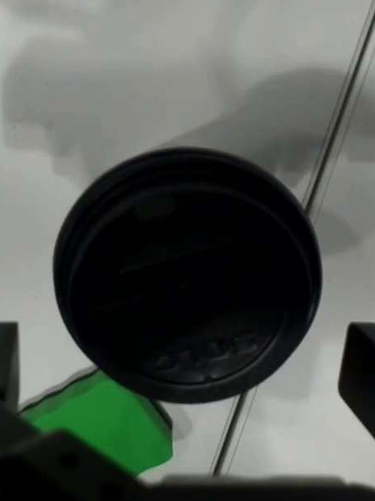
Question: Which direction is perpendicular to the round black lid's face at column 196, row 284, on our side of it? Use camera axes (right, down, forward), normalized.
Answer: x=0.07, y=0.28, z=-0.96

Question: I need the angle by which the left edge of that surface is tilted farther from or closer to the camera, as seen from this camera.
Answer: Closer to the camera by 5°

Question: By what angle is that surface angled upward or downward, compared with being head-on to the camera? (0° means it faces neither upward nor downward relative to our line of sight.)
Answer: Downward by 19°

